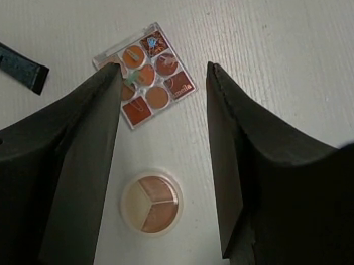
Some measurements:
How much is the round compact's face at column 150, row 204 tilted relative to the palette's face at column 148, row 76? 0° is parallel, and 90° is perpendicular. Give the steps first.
Normal (right, down, forward): (0.02, -0.01, -1.00)
Other normal: (0.02, -0.02, -1.00)
Result: 1°
